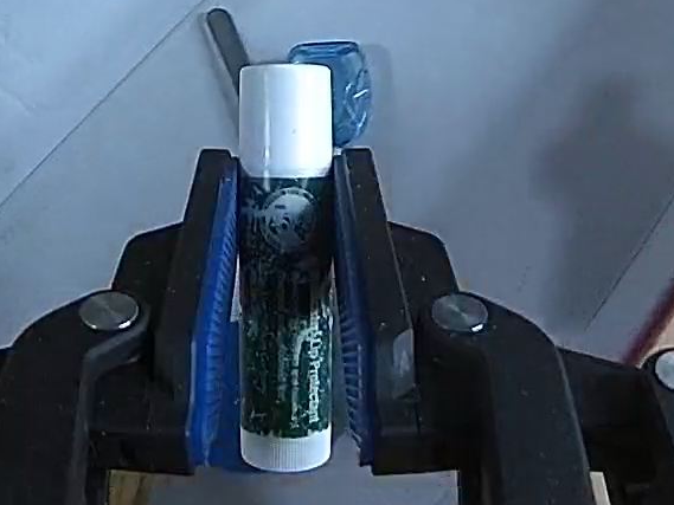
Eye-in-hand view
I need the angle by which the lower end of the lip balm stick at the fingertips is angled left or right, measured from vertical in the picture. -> 0°.
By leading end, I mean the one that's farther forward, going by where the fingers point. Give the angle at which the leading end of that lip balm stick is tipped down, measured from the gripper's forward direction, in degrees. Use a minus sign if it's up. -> -57
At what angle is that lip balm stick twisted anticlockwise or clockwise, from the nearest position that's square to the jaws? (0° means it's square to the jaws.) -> 0°.
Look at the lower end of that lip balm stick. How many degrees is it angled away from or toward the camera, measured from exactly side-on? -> Away by 4°.
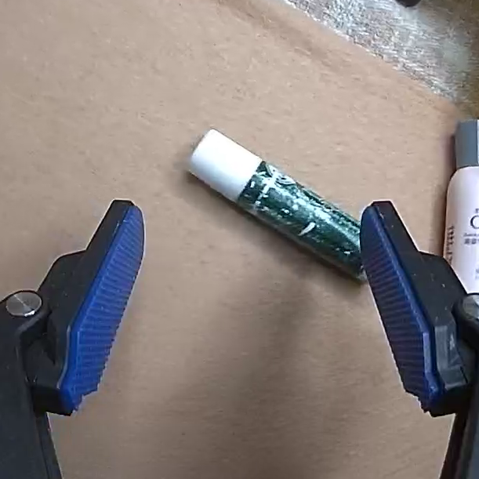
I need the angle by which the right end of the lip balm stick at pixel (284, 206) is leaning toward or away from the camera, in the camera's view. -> Away by 5°.
